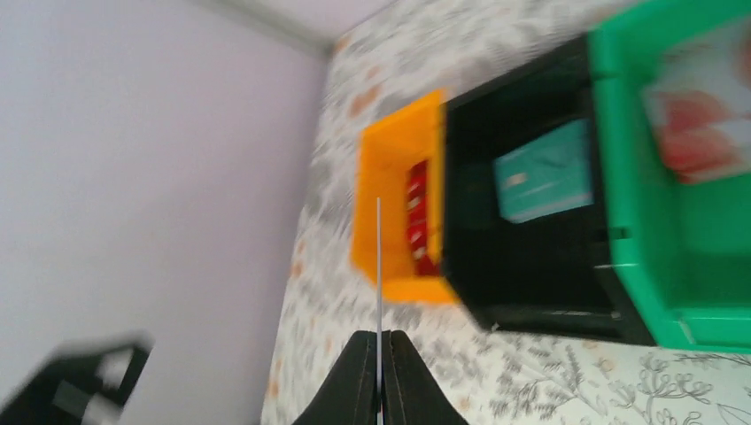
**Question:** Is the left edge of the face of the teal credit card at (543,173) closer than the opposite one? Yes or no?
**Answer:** no

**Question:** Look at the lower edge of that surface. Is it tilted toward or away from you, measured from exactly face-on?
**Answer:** toward

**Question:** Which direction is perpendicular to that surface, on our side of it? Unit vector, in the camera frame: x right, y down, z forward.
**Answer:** x=-0.79, y=-0.16, z=-0.60

